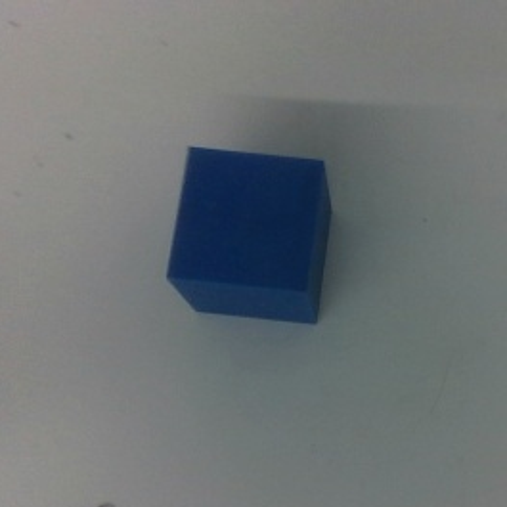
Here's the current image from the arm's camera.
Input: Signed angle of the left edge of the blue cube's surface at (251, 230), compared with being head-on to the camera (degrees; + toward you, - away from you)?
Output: -10
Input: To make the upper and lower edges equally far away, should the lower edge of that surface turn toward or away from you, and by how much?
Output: Turn it 19 deg away from me.
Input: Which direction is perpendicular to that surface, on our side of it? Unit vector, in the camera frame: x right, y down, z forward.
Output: x=-0.17, y=-0.30, z=-0.94
